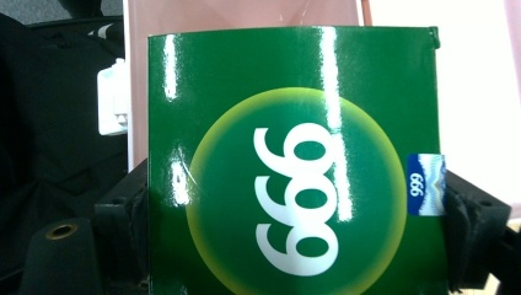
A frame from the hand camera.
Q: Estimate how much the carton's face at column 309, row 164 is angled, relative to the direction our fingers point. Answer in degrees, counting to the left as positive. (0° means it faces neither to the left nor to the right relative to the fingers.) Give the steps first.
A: Normal (right, down, forward): (-0.01, 0.00, -1.00)
Fingers: (-0.01, -0.31, 0.95)
Result: 1
